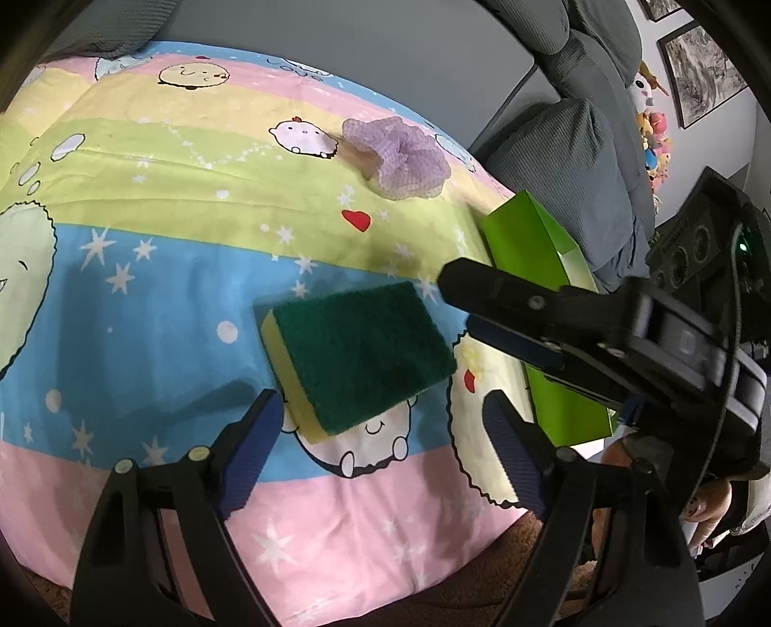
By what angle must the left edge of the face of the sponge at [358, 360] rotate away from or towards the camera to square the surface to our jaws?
turn it 31 degrees away from the camera
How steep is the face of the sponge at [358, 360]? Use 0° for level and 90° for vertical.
2 degrees
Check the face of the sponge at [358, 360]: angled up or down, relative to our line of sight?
up
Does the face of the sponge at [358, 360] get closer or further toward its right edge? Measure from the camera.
further
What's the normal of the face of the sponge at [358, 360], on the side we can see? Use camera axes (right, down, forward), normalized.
[0.53, -0.46, -0.72]
